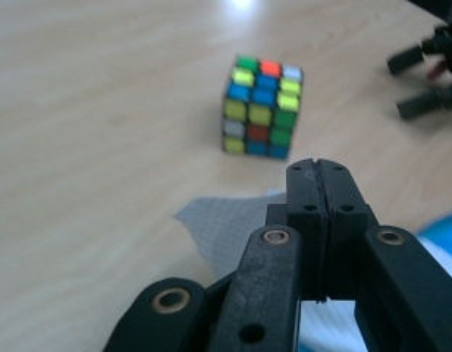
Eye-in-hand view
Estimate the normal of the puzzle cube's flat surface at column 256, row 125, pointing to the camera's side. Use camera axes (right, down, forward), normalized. x=-0.18, y=0.76, z=-0.62
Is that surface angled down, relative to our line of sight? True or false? true
